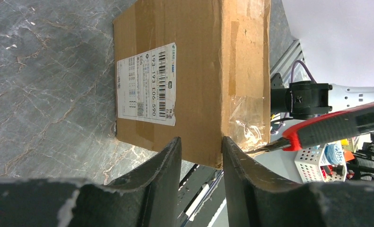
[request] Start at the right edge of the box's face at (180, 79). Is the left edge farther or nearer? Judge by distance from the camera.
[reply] farther
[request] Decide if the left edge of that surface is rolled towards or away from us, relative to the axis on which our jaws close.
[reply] away
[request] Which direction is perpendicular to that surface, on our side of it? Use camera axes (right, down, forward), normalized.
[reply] x=-0.76, y=0.04, z=-0.65
